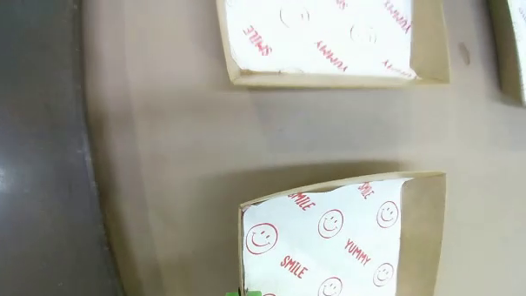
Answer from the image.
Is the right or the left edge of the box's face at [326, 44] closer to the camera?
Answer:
The left edge.
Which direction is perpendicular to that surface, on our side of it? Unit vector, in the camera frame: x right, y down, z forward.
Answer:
x=0.14, y=0.11, z=-0.98
